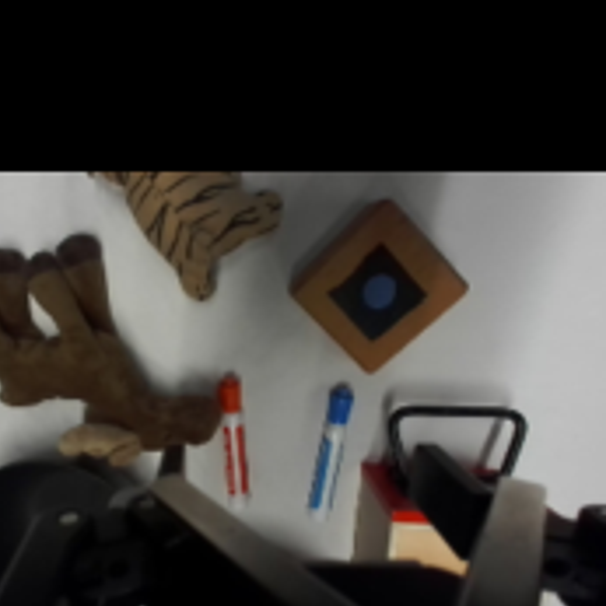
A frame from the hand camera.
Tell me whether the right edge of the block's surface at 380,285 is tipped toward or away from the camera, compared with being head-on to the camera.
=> Away from the camera.
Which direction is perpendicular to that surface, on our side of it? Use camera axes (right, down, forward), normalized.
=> [0.11, 0.13, -0.98]
